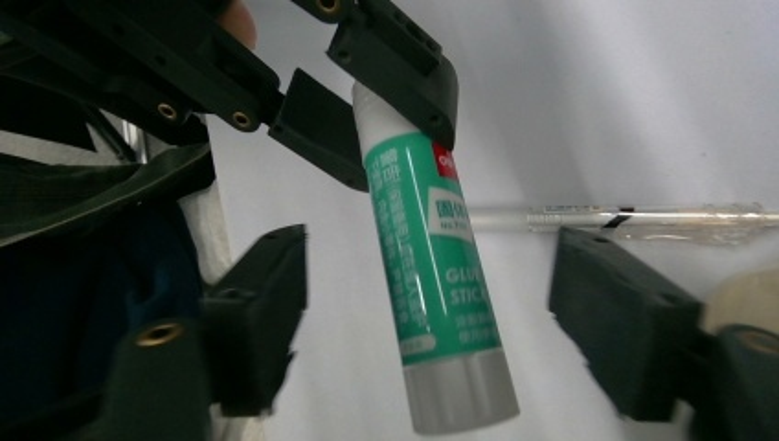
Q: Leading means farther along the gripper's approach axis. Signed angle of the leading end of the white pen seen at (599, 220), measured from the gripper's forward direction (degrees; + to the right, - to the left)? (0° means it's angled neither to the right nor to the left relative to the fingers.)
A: -66
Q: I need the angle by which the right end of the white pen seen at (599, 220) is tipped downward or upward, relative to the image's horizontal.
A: Downward by 2 degrees.
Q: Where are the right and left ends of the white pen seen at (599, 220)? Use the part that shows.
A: (778, 226) and (469, 216)
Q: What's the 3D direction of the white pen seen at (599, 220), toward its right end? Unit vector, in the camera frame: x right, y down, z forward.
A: x=0.92, y=0.03, z=-0.40
